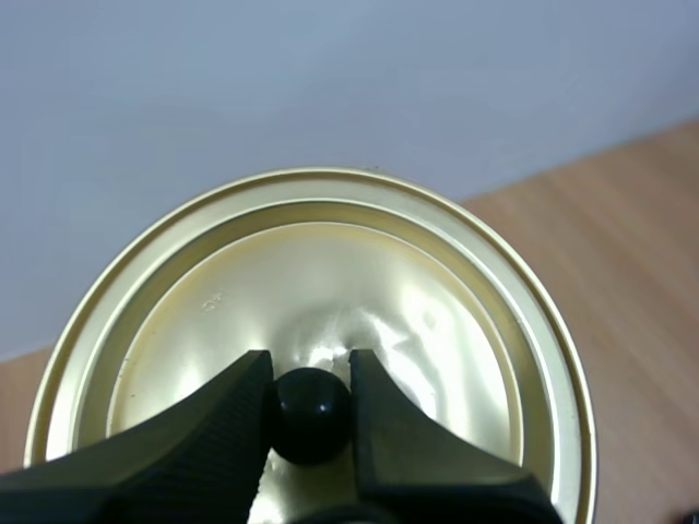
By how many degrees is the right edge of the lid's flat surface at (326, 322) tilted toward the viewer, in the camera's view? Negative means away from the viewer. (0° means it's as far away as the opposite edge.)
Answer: 4
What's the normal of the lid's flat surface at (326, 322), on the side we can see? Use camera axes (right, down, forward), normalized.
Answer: [-0.01, -0.27, -0.96]
